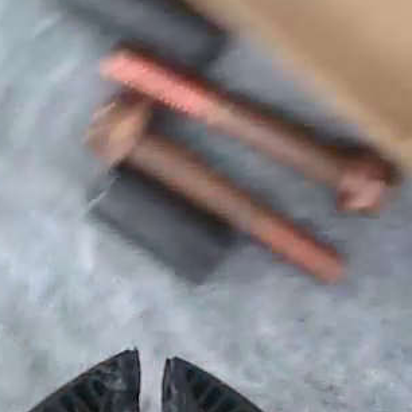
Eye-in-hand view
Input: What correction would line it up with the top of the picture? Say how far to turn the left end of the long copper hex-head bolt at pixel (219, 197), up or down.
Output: turn it down by 33 degrees
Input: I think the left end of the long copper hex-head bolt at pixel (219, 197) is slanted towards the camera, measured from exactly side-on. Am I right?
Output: yes
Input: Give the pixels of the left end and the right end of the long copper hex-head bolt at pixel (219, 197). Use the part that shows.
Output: (94, 116) and (342, 275)
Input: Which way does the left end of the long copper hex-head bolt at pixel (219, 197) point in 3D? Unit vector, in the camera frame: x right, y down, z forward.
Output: (-0.82, -0.51, -0.25)
